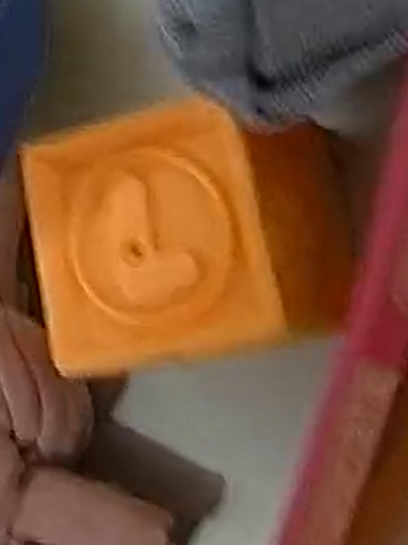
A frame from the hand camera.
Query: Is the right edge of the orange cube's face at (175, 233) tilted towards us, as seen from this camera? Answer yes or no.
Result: yes
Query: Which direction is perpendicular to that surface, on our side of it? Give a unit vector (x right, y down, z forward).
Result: x=-0.45, y=0.00, z=-0.89
